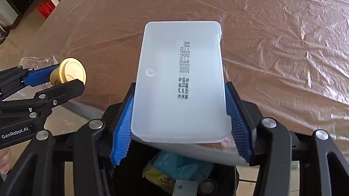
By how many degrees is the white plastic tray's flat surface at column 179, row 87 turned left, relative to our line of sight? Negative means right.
3
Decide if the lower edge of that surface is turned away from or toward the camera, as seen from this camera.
Toward
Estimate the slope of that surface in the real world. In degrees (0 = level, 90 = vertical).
11°
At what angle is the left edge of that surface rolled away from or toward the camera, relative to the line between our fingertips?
2° away
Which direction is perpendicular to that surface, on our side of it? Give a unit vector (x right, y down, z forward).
[-0.07, -0.30, -0.95]
